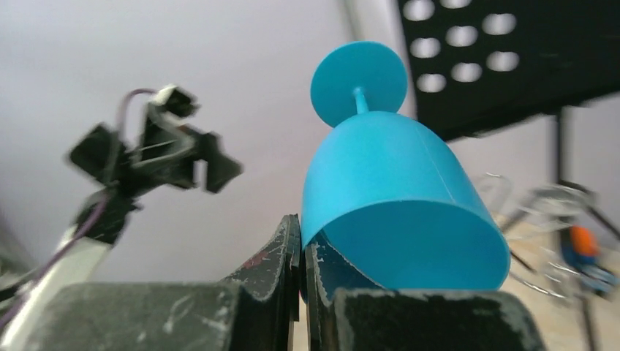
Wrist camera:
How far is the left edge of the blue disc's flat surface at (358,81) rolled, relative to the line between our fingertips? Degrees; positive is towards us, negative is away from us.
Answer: 0
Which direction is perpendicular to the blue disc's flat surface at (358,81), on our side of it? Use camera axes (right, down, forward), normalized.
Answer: (0.01, 0.41, -0.91)
